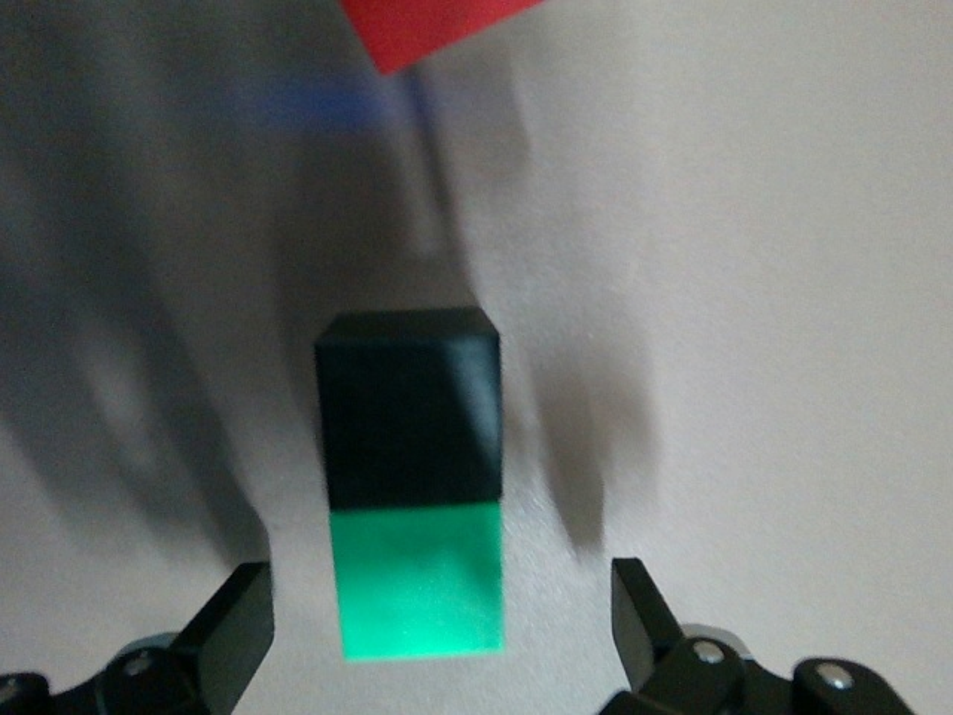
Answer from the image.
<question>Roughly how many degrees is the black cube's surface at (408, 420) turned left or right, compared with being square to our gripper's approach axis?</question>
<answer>Right by 4°.</answer>
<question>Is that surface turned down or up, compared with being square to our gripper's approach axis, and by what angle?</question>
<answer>Down by 7°.</answer>
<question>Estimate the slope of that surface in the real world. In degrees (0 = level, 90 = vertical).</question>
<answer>1°.</answer>
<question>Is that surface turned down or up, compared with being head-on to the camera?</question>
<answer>Down.</answer>
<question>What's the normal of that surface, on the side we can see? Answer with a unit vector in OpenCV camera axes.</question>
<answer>x=0.08, y=0.23, z=-0.97</answer>
